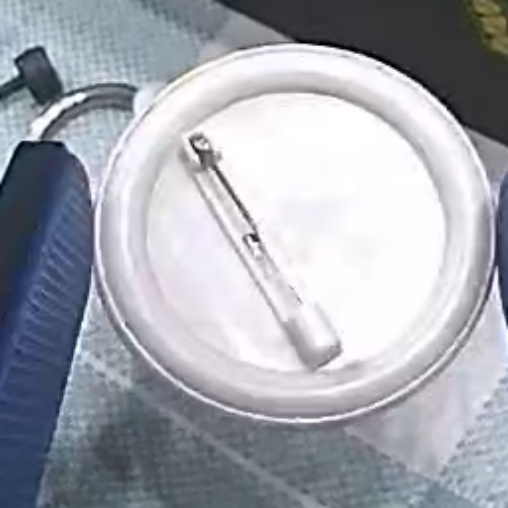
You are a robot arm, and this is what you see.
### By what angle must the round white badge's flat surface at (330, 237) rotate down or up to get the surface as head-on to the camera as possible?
turn it 15 deg down

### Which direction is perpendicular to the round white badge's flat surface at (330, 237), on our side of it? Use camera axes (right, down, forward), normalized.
[-0.03, -0.24, -0.97]

